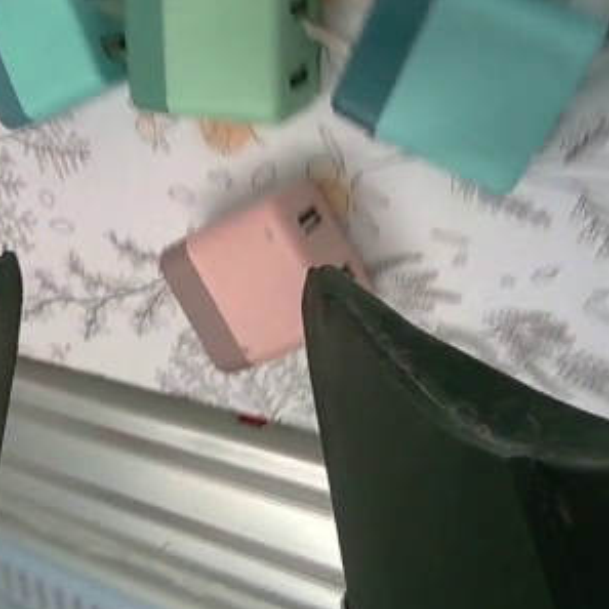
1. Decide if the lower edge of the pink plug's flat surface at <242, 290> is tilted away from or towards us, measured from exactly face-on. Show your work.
Normal (right, down, forward): (-0.37, 0.38, -0.85)
Result: Away from us
